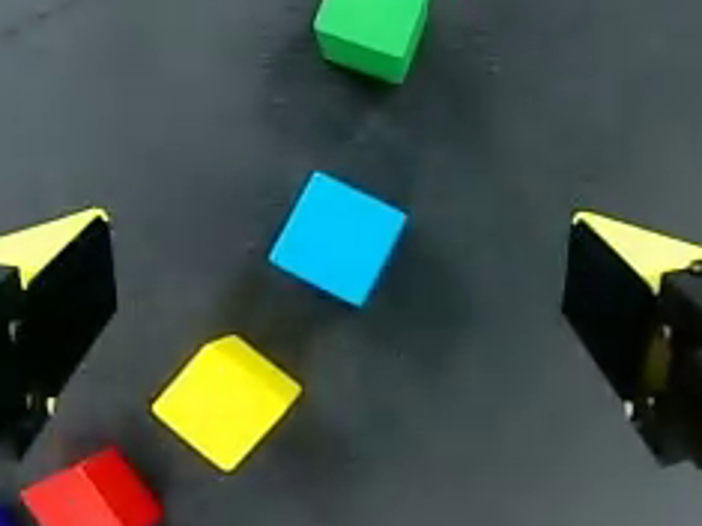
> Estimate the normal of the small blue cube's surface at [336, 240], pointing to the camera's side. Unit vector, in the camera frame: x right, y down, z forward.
[-0.06, 0.00, -1.00]
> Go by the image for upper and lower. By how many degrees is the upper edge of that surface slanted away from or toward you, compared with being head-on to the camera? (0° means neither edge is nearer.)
2 deg away from me
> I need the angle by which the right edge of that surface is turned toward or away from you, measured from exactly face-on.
5 deg toward me
